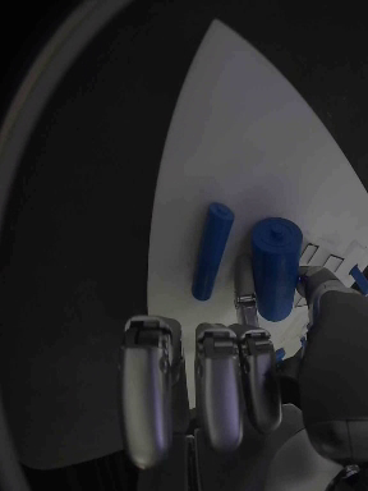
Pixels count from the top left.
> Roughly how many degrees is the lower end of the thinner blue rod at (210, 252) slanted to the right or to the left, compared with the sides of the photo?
13° left
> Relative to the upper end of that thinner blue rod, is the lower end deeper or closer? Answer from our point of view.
deeper
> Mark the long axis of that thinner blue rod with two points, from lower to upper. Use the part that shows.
(200, 300) and (222, 204)
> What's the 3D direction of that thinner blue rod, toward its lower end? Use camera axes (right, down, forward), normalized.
[-0.14, 0.82, 0.55]
